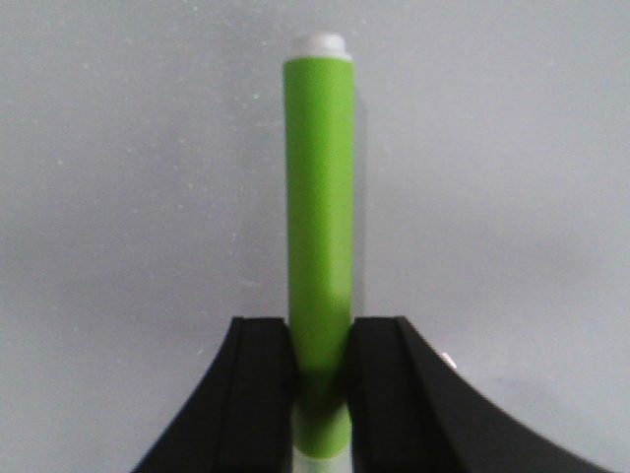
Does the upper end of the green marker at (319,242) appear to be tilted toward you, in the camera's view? Yes
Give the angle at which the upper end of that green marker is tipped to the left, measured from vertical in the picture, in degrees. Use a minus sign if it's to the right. 0
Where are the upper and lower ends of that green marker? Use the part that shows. (319,33) and (319,457)
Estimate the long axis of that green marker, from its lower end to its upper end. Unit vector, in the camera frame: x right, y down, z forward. x=0.00, y=-0.96, z=-0.28
